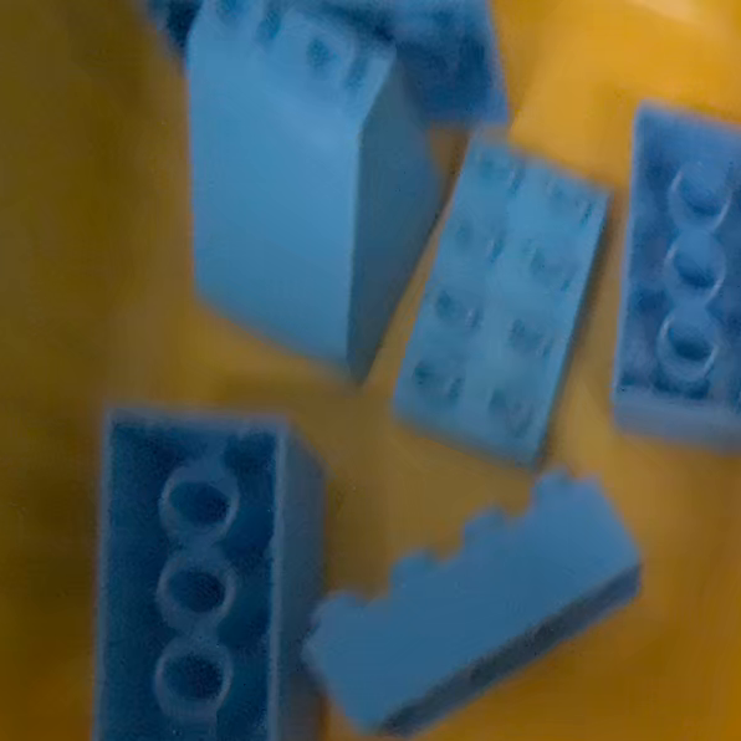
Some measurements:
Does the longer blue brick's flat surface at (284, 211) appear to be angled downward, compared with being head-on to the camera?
Yes.
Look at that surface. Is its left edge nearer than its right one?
No.
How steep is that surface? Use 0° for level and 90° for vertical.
40 deg.
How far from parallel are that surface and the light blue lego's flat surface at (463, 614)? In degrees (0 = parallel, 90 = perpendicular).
40 deg.
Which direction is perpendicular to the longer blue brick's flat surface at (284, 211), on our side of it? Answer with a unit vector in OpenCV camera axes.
[-0.52, 0.24, -0.82]
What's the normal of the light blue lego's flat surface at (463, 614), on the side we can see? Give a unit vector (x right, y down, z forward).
[-0.25, -0.38, -0.89]
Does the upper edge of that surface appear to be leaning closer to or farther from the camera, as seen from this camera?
Farther.
